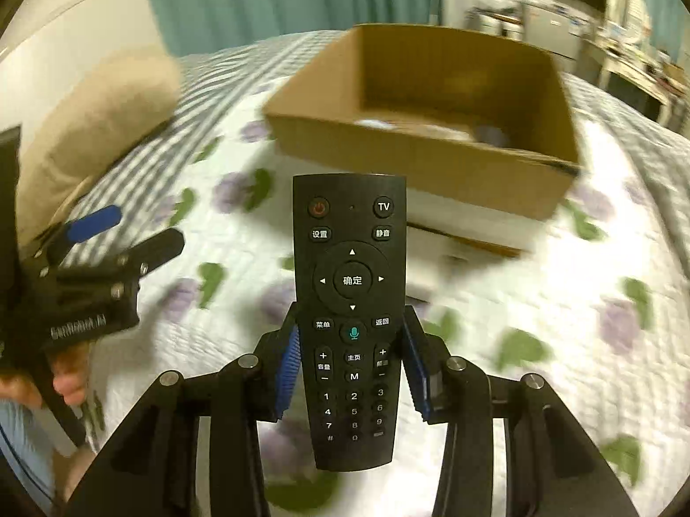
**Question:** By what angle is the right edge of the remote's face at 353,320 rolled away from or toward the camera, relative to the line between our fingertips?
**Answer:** Away from the camera by 2 degrees.

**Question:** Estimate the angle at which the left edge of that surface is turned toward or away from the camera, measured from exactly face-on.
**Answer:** Toward the camera by 3 degrees.

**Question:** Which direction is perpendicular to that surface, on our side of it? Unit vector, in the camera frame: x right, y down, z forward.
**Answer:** (0.02, 0.04, -1.00)

